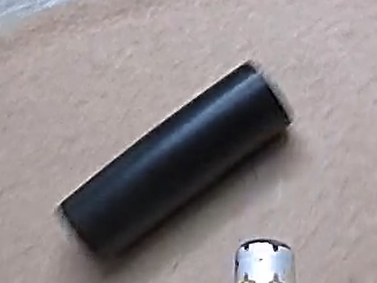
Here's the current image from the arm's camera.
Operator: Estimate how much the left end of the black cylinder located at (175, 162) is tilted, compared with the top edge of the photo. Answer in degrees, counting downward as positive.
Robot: 38
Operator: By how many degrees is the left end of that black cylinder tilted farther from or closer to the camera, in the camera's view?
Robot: 1° closer
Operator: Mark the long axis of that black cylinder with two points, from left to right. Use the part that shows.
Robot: (79, 238) and (273, 89)
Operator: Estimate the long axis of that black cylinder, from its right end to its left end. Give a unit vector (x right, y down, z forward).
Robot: x=-0.79, y=0.61, z=-0.05
